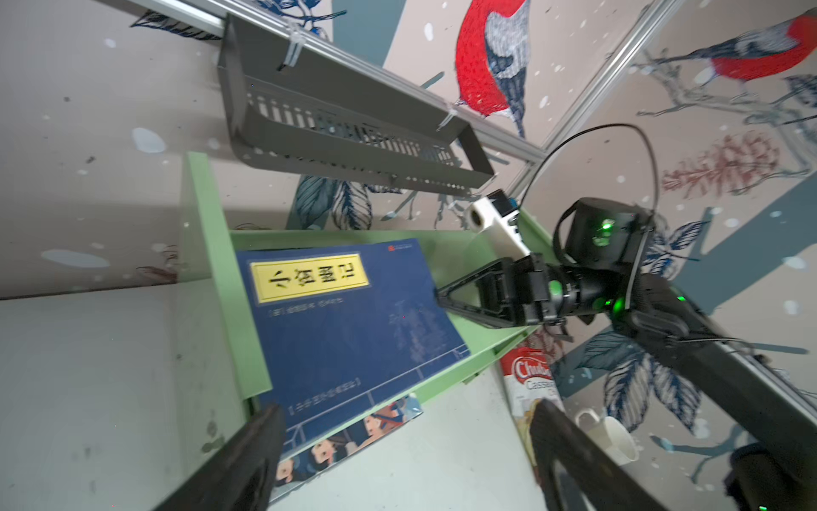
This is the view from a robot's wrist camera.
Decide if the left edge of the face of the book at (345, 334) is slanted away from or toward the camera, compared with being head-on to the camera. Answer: Toward.
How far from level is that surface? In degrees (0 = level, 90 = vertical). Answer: 7 degrees.
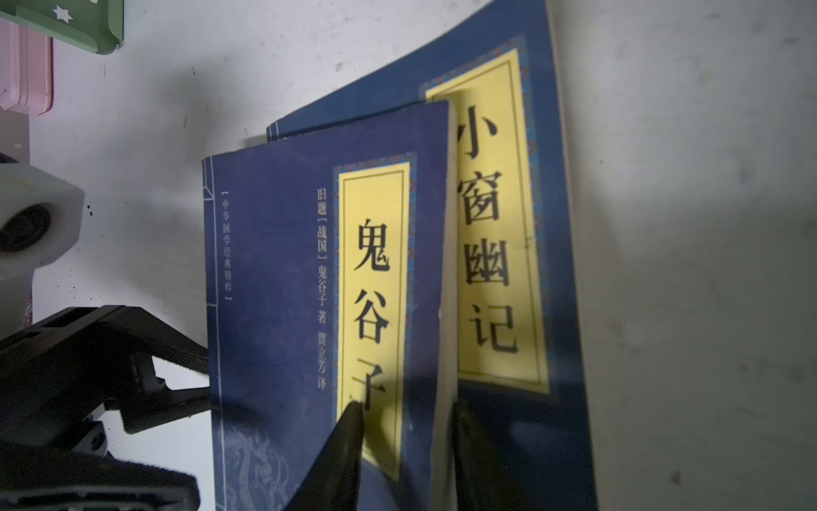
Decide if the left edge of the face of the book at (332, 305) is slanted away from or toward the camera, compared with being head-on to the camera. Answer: Away.
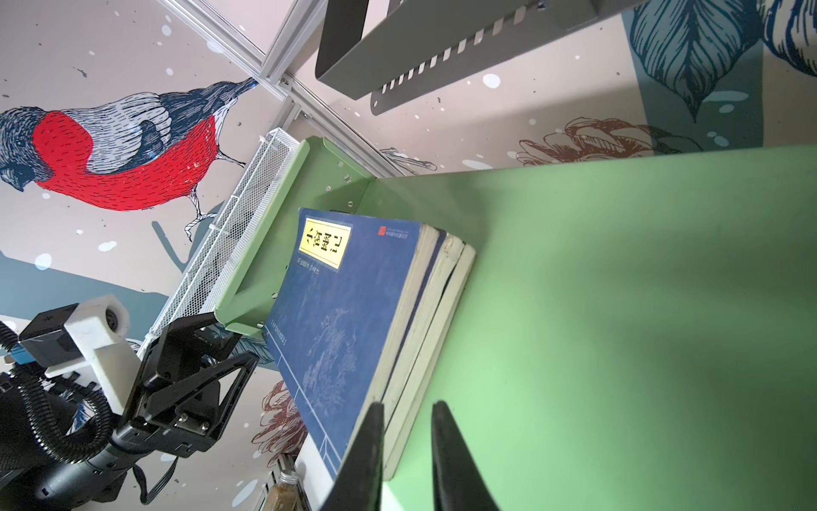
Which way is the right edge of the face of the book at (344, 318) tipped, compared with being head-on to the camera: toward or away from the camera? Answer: Toward.
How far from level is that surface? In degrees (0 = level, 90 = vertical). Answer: 5 degrees.
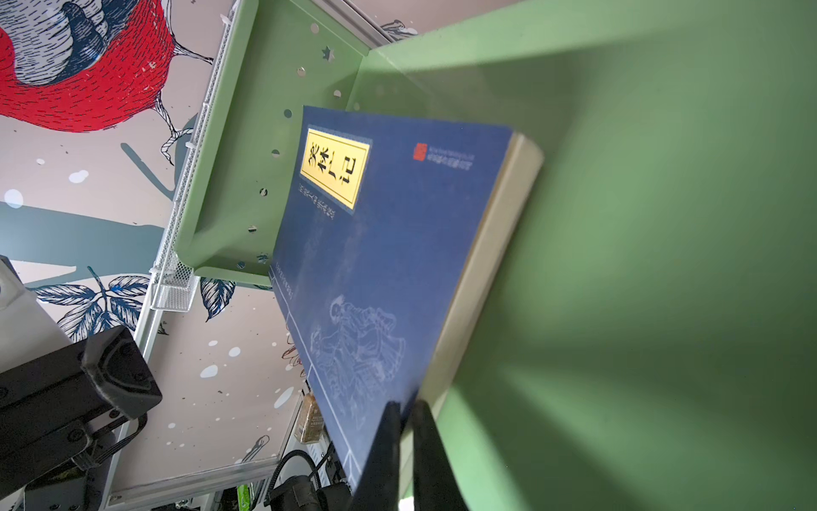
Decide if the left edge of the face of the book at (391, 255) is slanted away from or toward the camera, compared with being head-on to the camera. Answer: Away.
